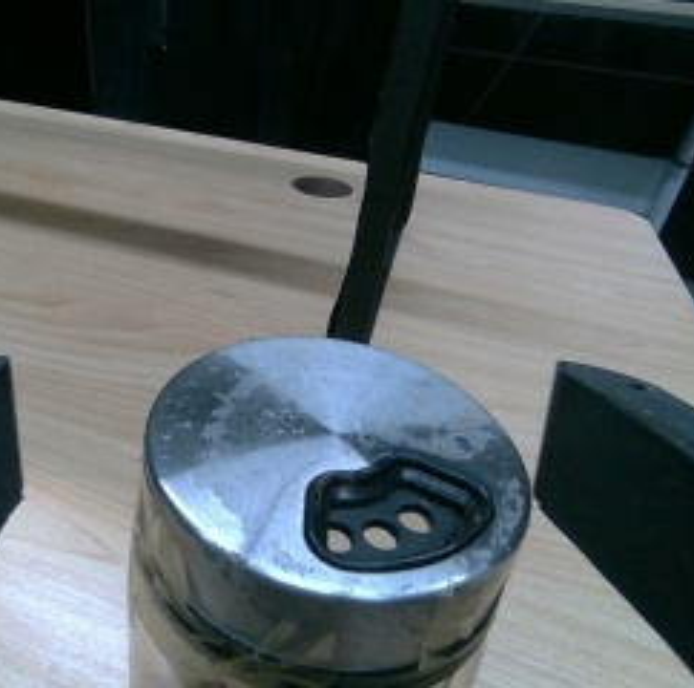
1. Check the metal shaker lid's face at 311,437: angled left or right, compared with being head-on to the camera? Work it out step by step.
Normal (right, down, forward): x=0.17, y=-0.81, z=-0.56
Result: Right.
